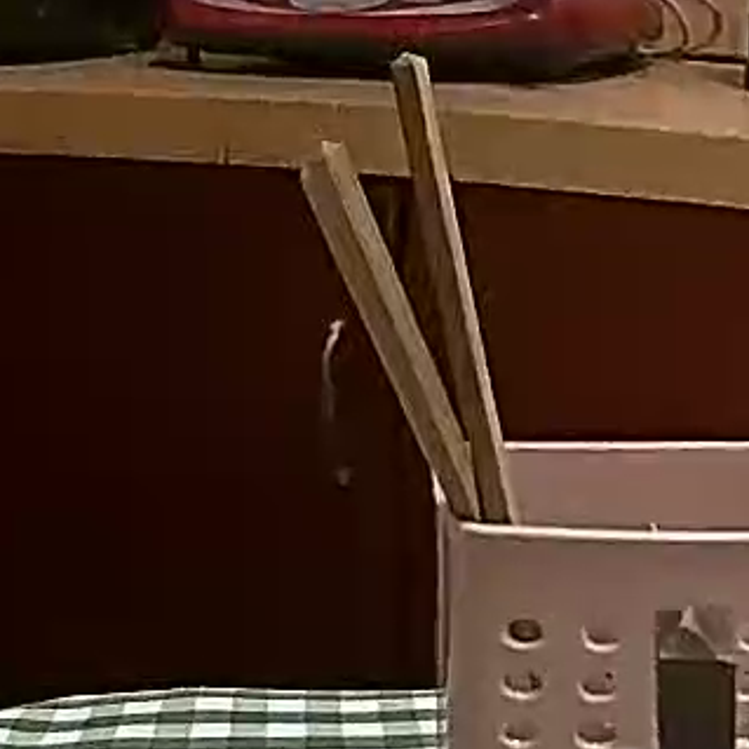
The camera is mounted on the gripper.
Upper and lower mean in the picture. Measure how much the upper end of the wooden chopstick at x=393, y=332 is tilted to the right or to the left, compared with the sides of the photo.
23° to the left
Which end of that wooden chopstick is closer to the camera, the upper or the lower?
the upper end
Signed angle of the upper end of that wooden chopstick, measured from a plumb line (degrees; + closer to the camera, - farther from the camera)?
15
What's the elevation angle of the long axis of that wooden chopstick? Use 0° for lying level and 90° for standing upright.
64°
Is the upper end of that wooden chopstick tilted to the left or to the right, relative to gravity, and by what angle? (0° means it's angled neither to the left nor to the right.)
22° to the left
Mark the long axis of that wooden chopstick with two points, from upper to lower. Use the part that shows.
x=316, y=144 and x=474, y=518
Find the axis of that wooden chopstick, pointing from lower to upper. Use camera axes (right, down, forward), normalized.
(-0.36, -0.80, -0.48)
